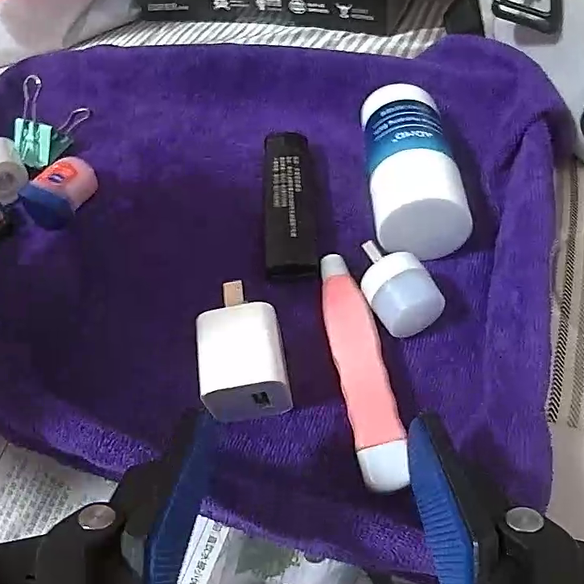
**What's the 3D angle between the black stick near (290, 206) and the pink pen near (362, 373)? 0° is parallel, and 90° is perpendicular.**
9 deg.

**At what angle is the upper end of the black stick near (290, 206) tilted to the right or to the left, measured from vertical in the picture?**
Left by 2 deg.

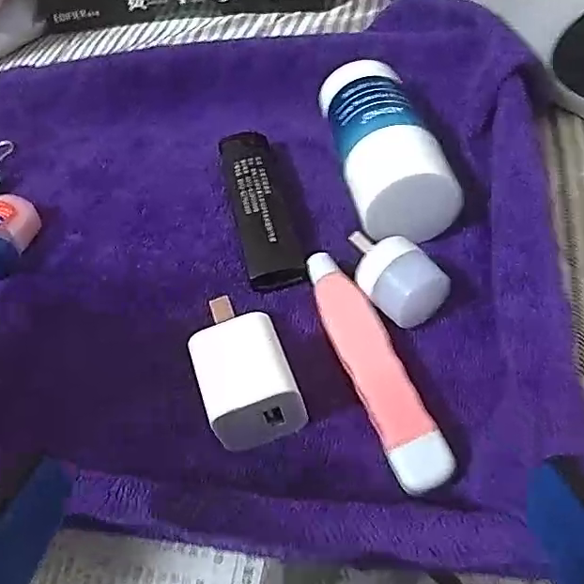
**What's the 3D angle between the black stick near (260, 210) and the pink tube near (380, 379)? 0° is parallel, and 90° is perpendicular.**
7 deg.

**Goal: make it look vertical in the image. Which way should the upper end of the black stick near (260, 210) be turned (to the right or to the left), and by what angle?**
Turn it right by 16 deg.

